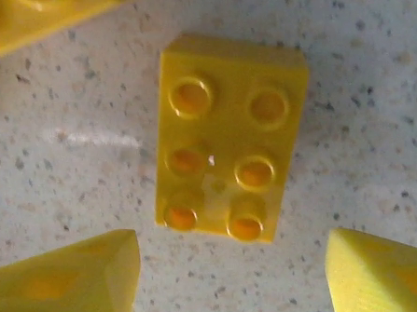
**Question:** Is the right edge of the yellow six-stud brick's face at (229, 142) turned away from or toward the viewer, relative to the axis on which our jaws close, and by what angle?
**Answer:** 4 degrees toward

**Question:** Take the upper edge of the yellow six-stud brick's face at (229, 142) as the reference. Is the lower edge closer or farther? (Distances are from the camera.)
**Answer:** farther

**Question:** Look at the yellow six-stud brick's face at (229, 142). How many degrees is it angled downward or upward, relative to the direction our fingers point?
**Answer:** 3 degrees up

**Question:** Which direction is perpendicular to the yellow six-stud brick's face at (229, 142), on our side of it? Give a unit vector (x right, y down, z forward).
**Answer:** [-0.11, 0.50, -0.86]

